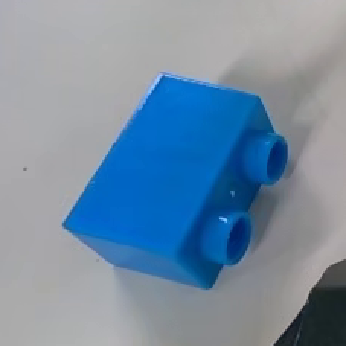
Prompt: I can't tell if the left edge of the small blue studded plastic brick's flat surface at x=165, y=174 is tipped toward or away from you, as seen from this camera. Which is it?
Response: away from me

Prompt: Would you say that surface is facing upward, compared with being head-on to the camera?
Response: yes

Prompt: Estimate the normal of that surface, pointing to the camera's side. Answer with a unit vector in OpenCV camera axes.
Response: x=-0.37, y=-0.48, z=-0.79

